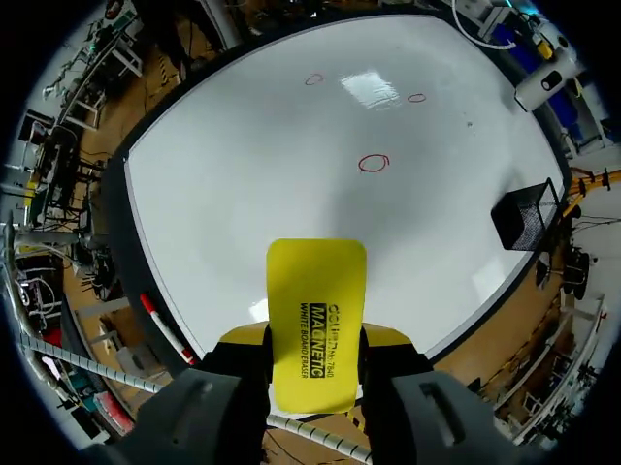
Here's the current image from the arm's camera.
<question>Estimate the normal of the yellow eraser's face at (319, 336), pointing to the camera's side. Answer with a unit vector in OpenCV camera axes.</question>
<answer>(-0.06, -0.09, -0.99)</answer>
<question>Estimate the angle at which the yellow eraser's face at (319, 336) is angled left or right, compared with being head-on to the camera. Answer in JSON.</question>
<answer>{"direction": "left", "degrees": 1}</answer>
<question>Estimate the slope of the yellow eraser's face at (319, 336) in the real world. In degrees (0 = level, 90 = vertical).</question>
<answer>3 degrees</answer>
